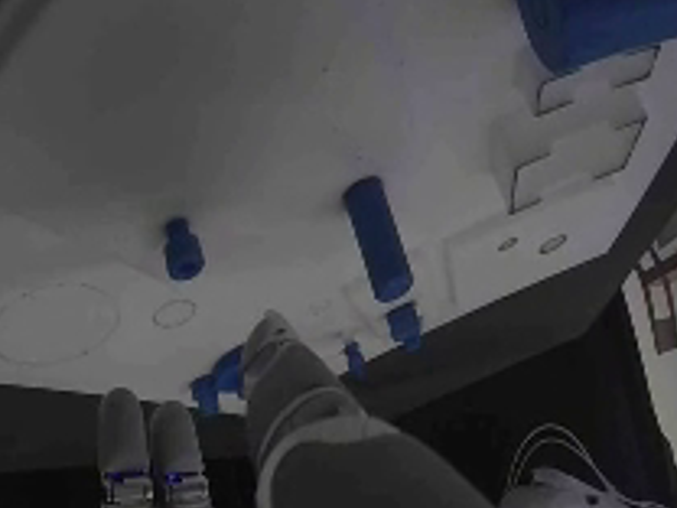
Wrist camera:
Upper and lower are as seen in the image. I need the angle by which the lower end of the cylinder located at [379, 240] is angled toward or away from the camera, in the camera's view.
23° toward the camera
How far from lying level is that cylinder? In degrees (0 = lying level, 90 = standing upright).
89°
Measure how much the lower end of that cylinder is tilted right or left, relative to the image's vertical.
18° right
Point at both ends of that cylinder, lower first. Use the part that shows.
[397, 298] and [359, 182]
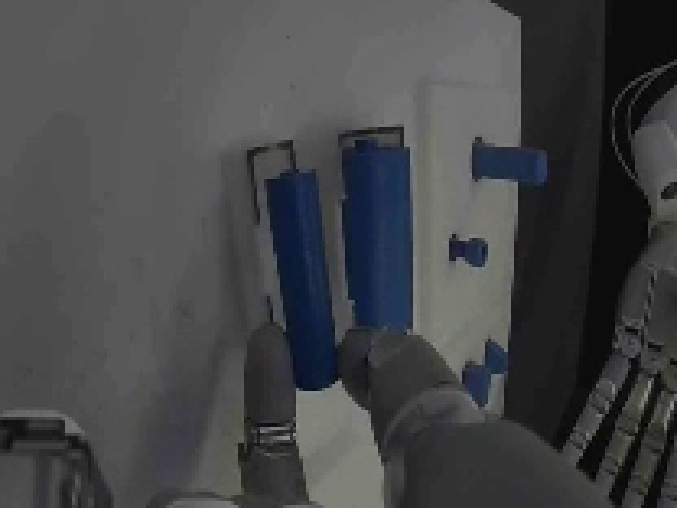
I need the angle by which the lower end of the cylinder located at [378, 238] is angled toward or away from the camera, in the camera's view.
15° away from the camera
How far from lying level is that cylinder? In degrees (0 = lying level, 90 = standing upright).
1°
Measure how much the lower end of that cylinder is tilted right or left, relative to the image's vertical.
3° right
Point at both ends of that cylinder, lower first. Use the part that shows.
[382, 332] and [374, 143]
